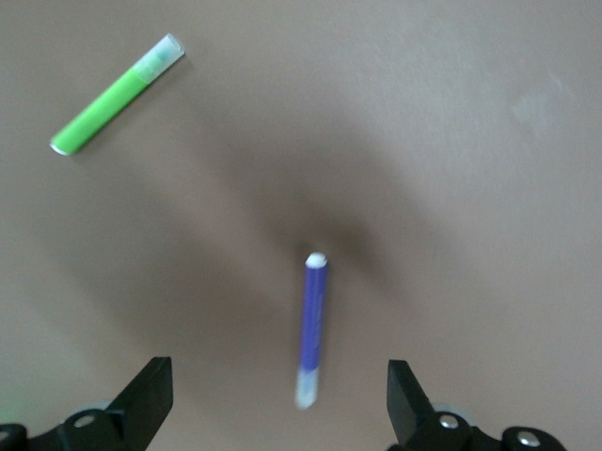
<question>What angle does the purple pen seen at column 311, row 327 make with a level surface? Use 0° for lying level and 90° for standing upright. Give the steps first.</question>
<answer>Ends: lower column 305, row 409; upper column 318, row 252
Axis, upper to lower (right, down, forward): (-0.06, 0.95, 0.31)
Up: (-0.20, 0.26, -0.95)
Result: 2 deg</answer>
